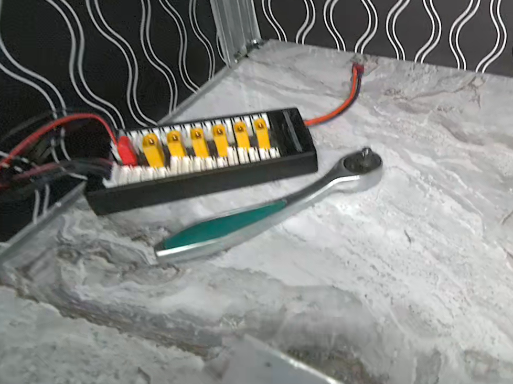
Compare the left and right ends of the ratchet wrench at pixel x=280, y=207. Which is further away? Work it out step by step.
Ends: right x=382, y=160; left x=158, y=263
Axis, left to right (right, down, forward): (0.90, -0.39, 0.18)
Result: right
